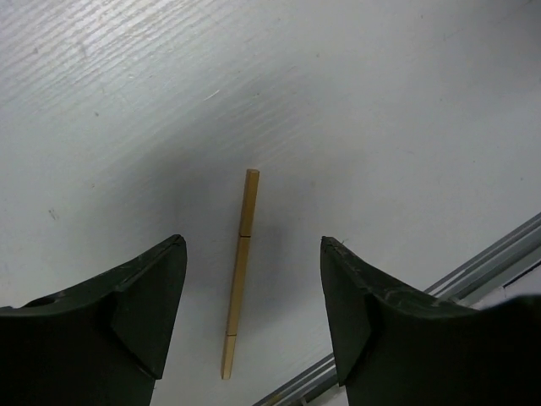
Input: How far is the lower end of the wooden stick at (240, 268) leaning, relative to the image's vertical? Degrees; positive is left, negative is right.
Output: 8
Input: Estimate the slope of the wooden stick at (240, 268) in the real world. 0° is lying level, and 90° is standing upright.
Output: 0 degrees.
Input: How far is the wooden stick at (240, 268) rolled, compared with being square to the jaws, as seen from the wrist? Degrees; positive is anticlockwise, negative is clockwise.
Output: -10
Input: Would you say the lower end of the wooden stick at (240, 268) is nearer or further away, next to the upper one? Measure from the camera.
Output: Further away.
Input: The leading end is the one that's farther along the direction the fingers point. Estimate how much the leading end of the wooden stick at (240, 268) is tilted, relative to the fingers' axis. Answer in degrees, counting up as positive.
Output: 58
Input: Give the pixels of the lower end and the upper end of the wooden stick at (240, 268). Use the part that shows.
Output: (225, 379) and (253, 169)
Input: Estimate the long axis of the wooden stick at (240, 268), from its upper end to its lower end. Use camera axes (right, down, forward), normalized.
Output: x=-0.15, y=0.94, z=0.31
